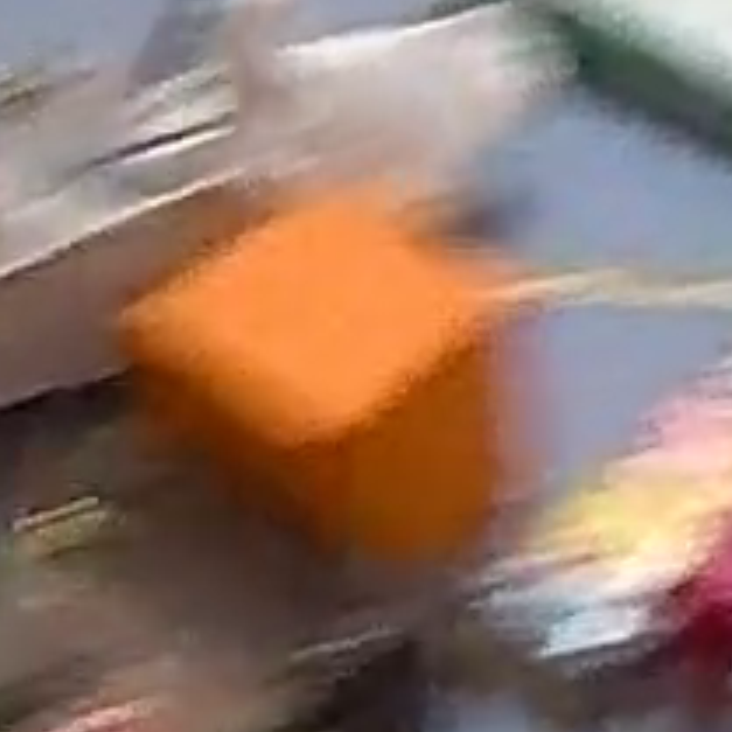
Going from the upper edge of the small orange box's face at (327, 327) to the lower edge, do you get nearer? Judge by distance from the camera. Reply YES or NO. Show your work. Normal (right, down, forward): x=-0.12, y=-0.70, z=-0.70
Result: YES
